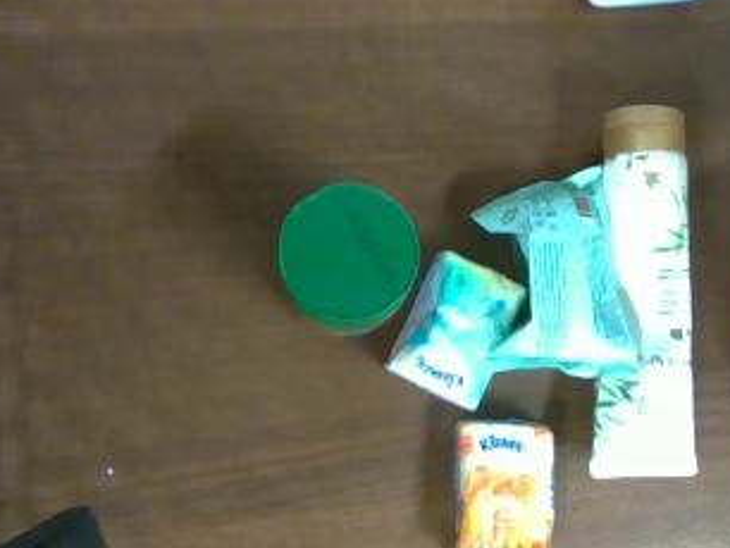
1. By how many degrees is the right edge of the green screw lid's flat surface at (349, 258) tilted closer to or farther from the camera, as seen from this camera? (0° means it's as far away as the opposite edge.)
Farther by 1 degree
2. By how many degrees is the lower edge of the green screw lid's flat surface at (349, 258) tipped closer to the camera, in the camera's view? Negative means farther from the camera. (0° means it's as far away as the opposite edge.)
10
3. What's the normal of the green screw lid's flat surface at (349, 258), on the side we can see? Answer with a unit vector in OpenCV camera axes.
(0.04, -0.15, -0.99)
